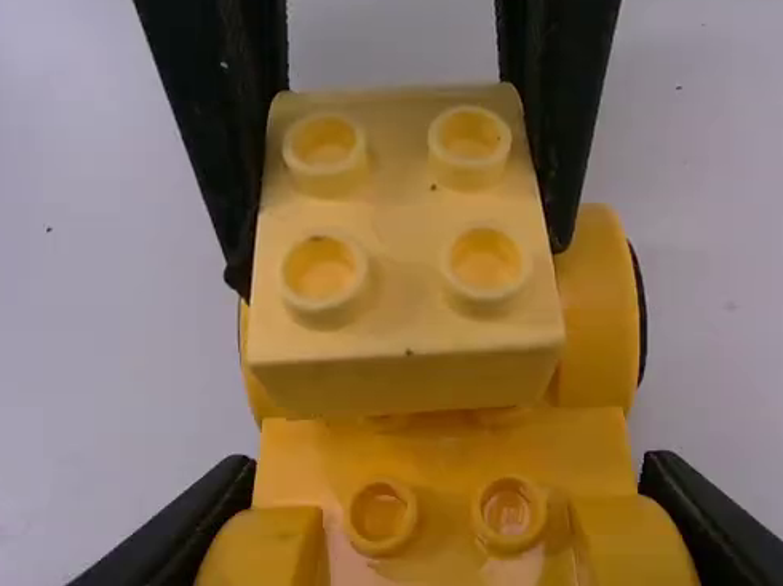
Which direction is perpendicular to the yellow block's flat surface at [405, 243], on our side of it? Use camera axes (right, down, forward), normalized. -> x=-0.07, y=-0.43, z=-0.90
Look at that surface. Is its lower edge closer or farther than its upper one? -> closer
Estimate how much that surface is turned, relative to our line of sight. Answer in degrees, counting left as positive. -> 4
